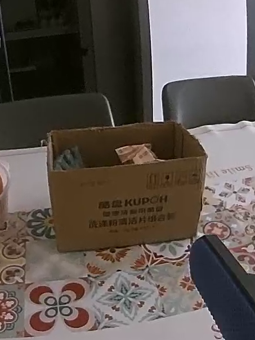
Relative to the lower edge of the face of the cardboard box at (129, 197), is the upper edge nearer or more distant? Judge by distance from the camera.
nearer
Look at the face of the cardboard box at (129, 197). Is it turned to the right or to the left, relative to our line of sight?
to the right
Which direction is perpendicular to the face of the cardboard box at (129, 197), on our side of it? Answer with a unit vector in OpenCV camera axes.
(0.17, 0.48, -0.86)
